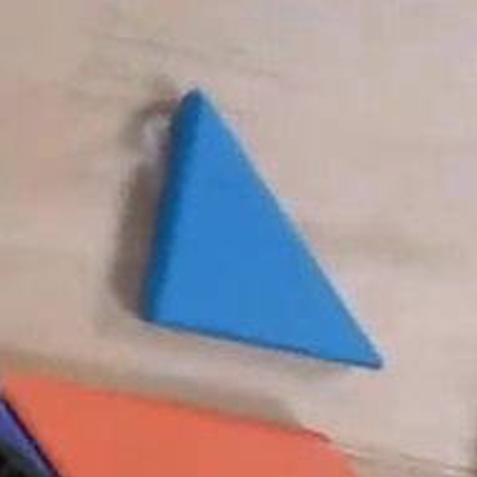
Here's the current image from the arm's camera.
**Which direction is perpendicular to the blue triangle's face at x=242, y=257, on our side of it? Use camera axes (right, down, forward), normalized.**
(0.29, -0.04, -0.96)

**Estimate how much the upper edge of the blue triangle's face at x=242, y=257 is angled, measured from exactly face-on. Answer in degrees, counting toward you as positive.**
-1

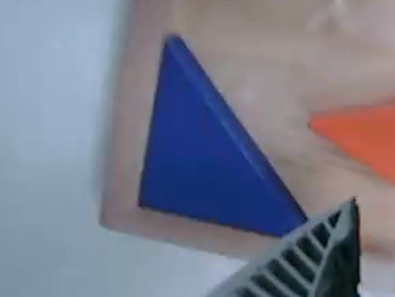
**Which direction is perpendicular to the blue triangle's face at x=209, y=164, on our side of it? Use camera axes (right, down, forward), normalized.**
(-0.32, 0.31, -0.89)

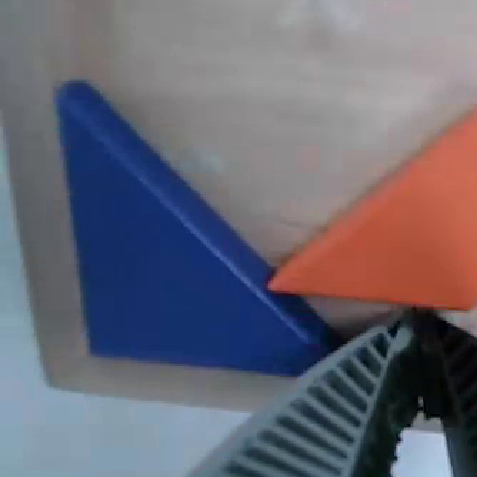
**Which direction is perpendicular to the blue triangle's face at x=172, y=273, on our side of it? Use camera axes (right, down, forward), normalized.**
(-0.35, 0.39, -0.85)

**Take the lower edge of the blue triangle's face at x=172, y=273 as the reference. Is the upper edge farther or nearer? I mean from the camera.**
Nearer

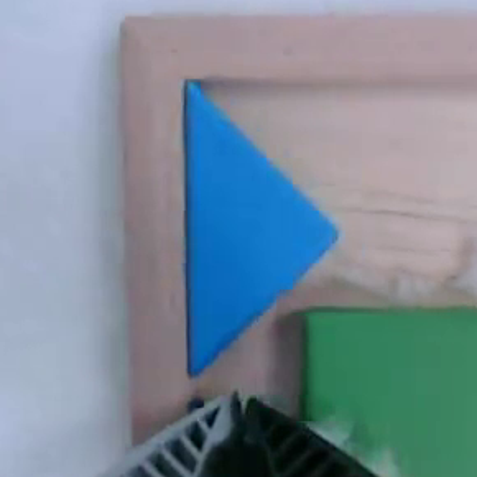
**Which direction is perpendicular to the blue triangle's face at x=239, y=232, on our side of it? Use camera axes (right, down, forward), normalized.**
(-0.13, 0.05, -0.99)

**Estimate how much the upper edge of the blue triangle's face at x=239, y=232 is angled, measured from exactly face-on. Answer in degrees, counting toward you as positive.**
3

